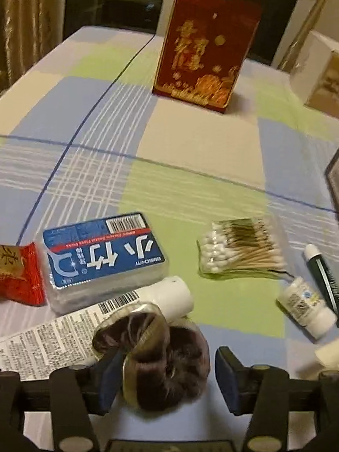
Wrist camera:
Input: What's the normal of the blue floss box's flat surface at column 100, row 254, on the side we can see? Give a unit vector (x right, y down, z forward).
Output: x=0.21, y=-0.65, z=-0.73
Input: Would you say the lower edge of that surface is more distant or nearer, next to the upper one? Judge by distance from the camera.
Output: nearer
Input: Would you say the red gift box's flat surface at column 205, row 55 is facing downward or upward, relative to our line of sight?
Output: downward
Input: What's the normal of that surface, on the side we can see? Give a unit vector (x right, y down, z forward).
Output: x=-0.19, y=0.71, z=-0.68
